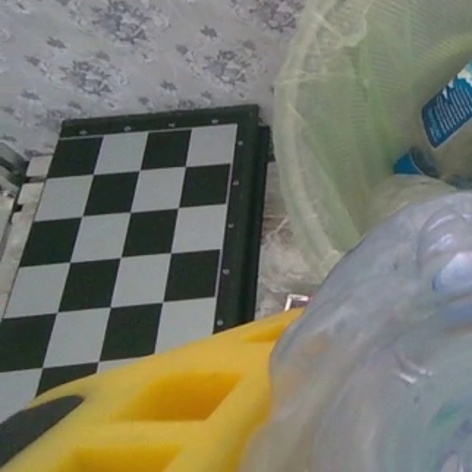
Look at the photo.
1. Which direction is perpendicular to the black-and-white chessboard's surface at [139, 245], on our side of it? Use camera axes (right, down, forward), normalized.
x=-0.32, y=-0.36, z=-0.88
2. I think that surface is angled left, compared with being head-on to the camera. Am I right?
Yes.
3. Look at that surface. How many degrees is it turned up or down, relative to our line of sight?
23° up.
